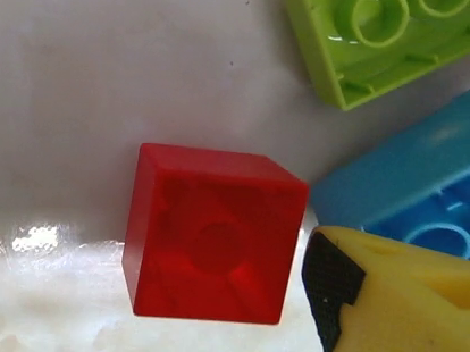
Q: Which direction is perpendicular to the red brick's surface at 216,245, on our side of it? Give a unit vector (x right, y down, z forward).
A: (0.30, 0.29, -0.91)
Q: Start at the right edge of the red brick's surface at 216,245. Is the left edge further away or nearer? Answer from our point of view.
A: Nearer.
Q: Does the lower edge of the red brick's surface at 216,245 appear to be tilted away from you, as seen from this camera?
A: Yes.
